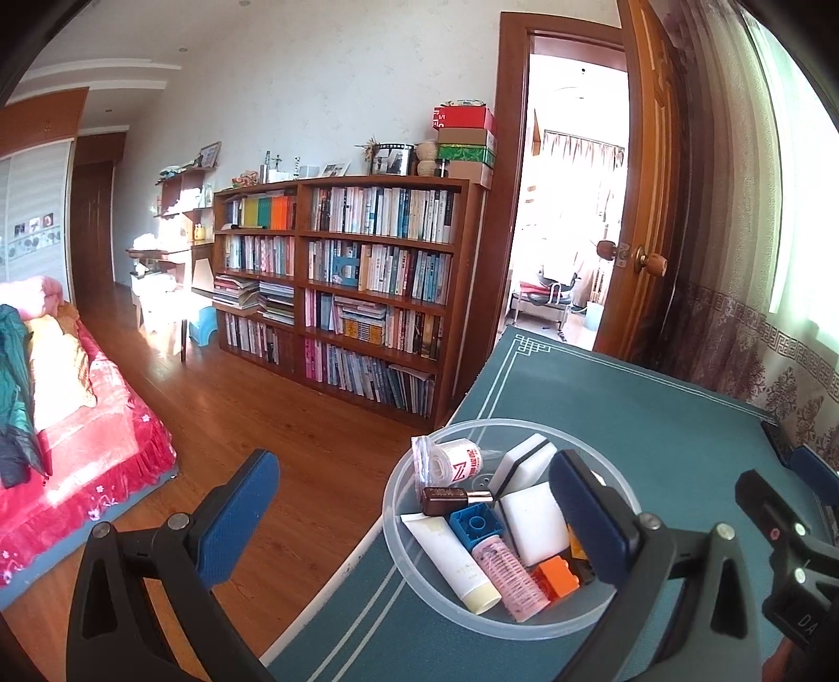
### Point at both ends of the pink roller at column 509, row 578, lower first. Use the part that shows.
column 536, row 614 and column 483, row 540

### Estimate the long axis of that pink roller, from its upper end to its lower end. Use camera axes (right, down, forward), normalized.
(0.42, 0.43, -0.80)

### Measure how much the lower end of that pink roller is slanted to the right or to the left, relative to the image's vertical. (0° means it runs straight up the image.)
Right by 36°

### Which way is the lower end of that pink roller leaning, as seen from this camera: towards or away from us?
Towards

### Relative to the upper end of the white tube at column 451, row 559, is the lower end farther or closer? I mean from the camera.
Closer

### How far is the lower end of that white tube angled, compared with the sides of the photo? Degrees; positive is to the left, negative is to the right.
-35

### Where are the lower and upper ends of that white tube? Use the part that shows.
column 488, row 609 and column 415, row 506

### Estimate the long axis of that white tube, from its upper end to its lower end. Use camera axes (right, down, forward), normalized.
(0.44, 0.31, -0.84)

